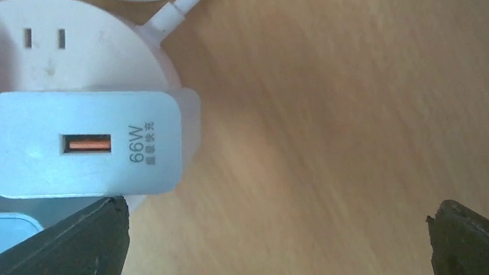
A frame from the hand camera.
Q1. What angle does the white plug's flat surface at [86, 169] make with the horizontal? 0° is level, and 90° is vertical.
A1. 3 deg

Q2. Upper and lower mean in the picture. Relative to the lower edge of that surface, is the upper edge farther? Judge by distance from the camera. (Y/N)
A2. N

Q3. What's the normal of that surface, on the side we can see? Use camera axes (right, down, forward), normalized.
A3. (0.05, 0.15, -0.99)

